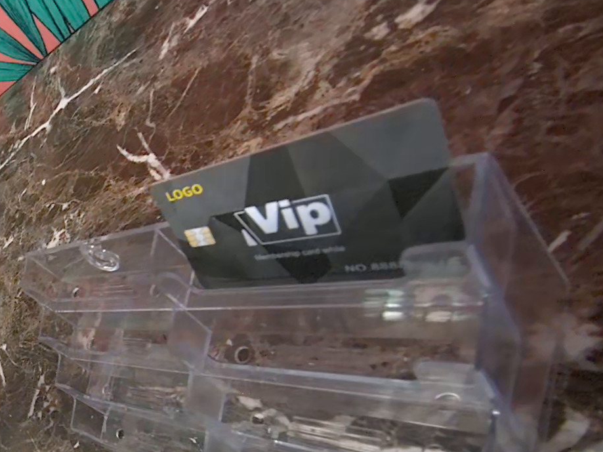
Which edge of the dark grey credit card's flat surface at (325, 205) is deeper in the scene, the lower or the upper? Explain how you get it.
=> Normal (right, down, forward): x=-0.29, y=0.59, z=-0.75
Result: lower
